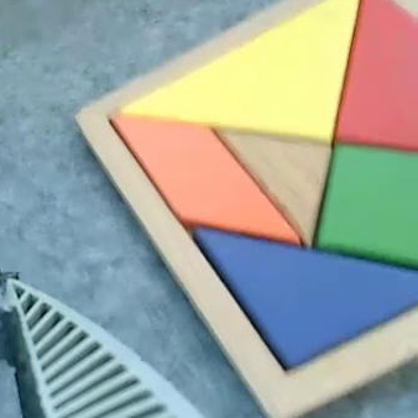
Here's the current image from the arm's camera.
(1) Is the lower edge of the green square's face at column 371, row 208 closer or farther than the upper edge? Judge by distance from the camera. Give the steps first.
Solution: Normal (right, down, forward): x=0.00, y=-0.46, z=-0.89
Result: closer
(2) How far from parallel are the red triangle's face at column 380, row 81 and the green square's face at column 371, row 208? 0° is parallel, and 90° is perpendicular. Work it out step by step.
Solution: Normal (right, down, forward): x=0.00, y=-0.45, z=-0.89
Other normal: x=0.00, y=-0.46, z=-0.89
Result: 1 deg
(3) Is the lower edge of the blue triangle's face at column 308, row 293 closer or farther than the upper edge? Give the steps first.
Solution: Normal (right, down, forward): x=-0.03, y=-0.45, z=-0.89
Result: closer
